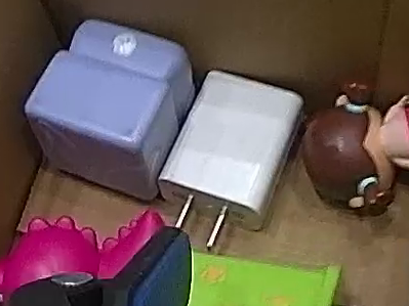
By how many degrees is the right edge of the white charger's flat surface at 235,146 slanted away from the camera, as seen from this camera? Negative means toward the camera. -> -4
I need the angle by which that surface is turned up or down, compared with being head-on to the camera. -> Up by 26 degrees.
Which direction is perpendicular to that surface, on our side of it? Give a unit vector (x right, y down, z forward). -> x=-0.09, y=-0.43, z=-0.90
